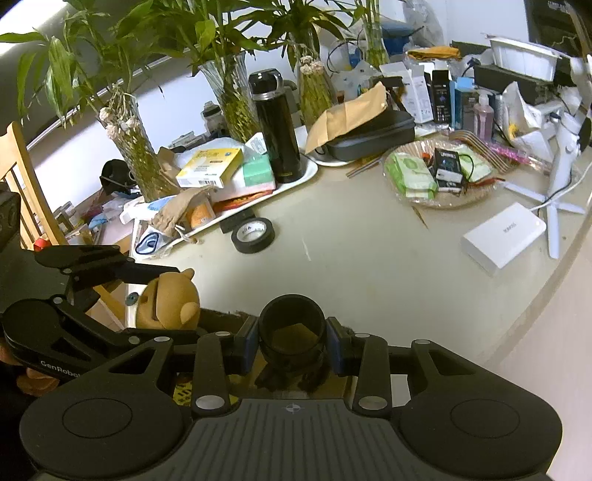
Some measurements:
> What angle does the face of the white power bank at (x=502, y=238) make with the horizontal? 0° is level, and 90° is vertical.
0°
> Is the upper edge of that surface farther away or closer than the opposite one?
Farther away
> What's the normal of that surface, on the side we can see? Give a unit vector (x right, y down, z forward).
[-0.23, -0.72, -0.66]
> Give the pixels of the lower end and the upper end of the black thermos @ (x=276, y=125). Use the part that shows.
(x=291, y=181) and (x=261, y=70)
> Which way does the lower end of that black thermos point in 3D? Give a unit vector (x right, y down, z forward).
[0.21, 0.73, 0.65]
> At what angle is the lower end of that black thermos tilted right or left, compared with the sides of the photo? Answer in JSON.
{"direction": "right", "degrees": 15}
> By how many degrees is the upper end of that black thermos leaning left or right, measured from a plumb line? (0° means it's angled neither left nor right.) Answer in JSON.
{"direction": "right", "degrees": 1}
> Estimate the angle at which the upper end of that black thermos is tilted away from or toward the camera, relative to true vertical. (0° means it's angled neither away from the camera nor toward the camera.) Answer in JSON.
{"direction": "away", "degrees": 1}
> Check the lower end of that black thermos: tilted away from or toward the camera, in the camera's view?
Away
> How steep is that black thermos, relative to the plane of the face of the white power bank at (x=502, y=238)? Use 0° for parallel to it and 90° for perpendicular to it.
88°
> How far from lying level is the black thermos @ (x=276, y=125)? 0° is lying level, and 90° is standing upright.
88°
